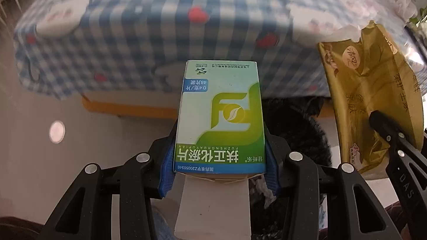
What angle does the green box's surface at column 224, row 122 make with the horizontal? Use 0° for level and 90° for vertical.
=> 7 degrees
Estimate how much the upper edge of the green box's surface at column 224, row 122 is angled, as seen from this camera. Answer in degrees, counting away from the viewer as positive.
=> 21
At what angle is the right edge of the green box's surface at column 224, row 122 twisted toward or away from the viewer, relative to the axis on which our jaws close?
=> Toward the viewer by 1 degree
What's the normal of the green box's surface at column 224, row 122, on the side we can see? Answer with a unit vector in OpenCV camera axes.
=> x=-0.03, y=-0.37, z=-0.93
